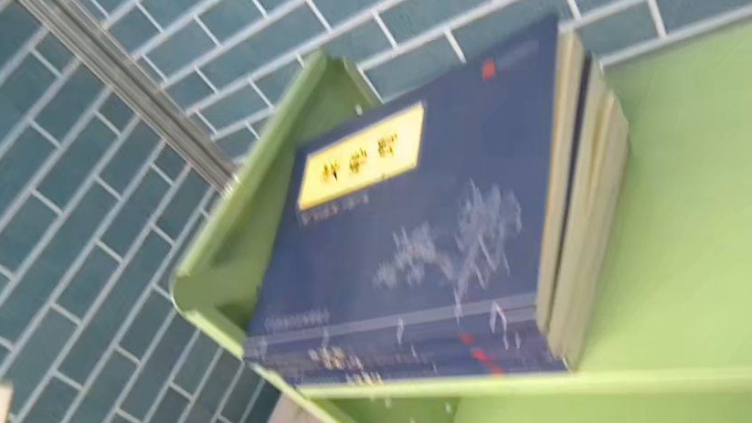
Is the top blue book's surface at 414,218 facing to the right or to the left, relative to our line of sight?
to the left

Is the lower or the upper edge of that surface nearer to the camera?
the lower edge

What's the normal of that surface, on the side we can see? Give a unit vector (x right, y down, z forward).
(-0.71, -0.45, -0.55)

